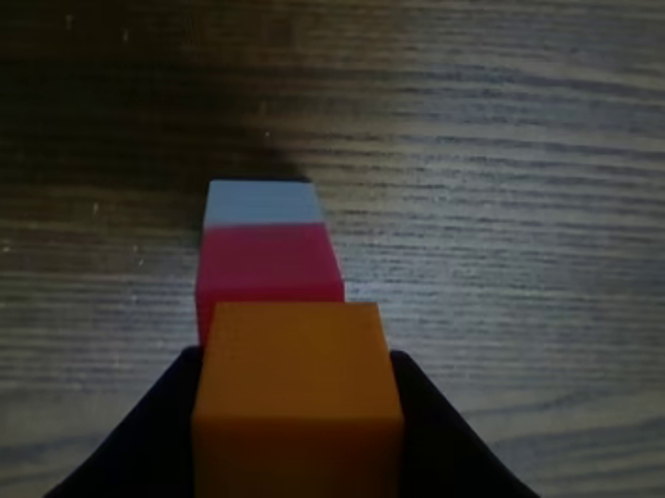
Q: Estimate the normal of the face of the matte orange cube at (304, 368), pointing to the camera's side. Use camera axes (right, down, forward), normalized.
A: (0.06, -0.83, -0.55)
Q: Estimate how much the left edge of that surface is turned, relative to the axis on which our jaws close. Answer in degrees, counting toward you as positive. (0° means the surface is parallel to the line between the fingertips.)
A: 0
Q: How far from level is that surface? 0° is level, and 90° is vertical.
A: 80°
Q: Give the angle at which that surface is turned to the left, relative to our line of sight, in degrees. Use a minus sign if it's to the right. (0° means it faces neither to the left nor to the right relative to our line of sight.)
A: -3
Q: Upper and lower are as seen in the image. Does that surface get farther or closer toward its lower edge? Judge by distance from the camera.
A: Closer
